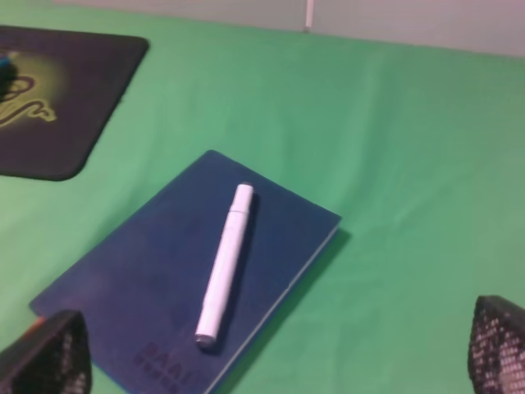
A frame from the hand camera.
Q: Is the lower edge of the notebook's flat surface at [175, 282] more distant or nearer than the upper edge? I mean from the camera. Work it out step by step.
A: Normal (right, down, forward): (-0.02, -0.65, -0.76)
Result: Nearer
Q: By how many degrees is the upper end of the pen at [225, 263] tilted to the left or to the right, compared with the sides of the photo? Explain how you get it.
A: Ends: upper [246, 183]; lower [203, 348]
Result: To the right by 15 degrees
